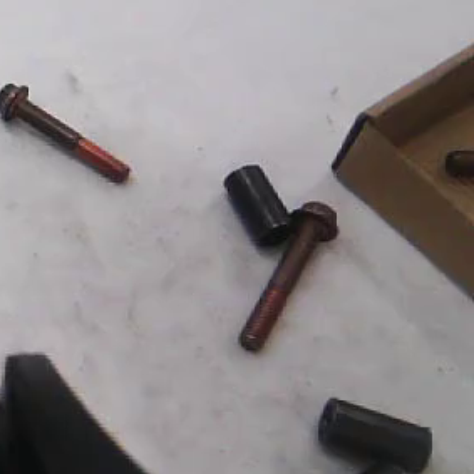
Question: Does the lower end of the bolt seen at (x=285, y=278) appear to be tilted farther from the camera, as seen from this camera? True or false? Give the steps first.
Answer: Ends: lower (x=246, y=350); upper (x=325, y=205)
Axis, upper to lower (right, down, forward): (-0.41, 0.75, -0.52)
Result: false

